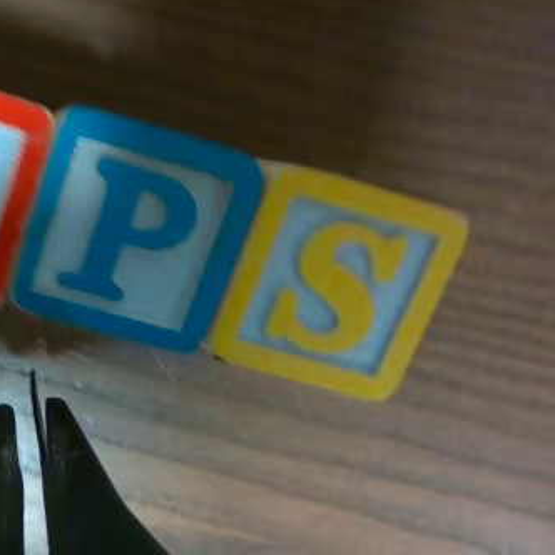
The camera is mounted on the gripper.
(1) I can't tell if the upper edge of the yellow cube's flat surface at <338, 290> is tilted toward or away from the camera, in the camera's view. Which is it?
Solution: Toward
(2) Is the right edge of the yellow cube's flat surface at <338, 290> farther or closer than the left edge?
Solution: Farther
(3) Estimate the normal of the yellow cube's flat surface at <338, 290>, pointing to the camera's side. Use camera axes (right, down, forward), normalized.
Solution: (0.41, 0.26, -0.87)
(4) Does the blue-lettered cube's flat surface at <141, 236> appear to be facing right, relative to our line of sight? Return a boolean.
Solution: True
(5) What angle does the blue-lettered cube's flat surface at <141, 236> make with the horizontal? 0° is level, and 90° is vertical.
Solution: 0°
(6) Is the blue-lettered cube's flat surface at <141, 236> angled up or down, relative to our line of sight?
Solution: Down
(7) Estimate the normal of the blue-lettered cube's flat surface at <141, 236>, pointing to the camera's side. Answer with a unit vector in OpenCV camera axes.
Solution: (0.41, 0.27, -0.87)
